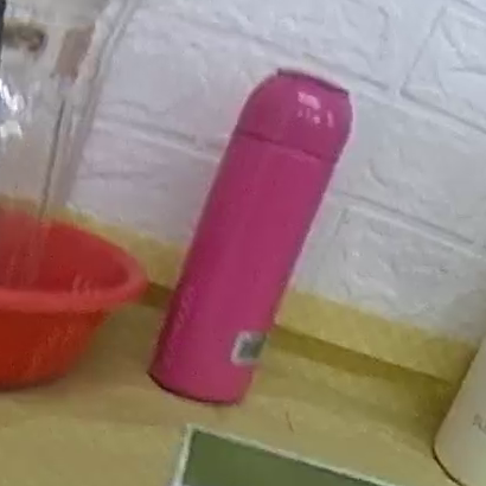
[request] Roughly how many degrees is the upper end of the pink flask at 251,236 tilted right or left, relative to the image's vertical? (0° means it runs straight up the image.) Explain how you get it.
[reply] Ends: upper 315,77; lower 195,398
Result: 21° right.
